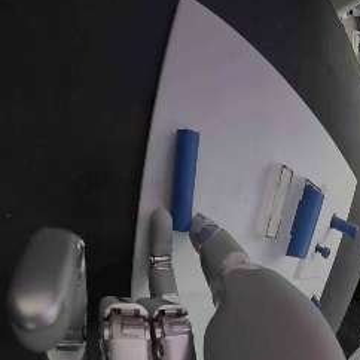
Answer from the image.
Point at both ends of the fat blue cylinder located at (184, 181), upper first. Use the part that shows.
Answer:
(189, 129) and (180, 231)
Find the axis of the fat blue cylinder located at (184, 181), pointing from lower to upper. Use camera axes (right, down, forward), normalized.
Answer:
[0.10, -0.99, -0.06]
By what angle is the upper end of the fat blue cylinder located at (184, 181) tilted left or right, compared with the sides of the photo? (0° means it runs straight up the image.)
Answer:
Right by 5 deg.
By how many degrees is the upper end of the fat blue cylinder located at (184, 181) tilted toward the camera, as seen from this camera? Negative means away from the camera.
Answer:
4
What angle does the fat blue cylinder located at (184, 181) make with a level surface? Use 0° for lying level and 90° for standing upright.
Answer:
1 deg.
